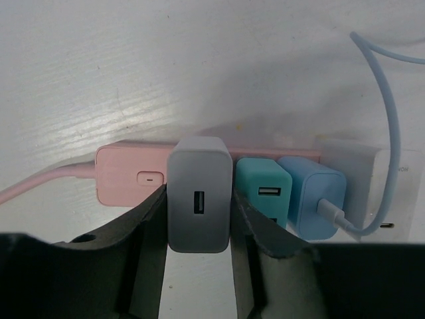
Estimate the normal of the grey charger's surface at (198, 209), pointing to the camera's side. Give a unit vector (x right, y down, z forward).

x=0.04, y=0.22, z=-0.97

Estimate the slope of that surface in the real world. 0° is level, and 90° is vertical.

3°

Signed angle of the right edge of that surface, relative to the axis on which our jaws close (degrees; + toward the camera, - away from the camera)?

-3

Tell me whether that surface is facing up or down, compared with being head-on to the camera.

down

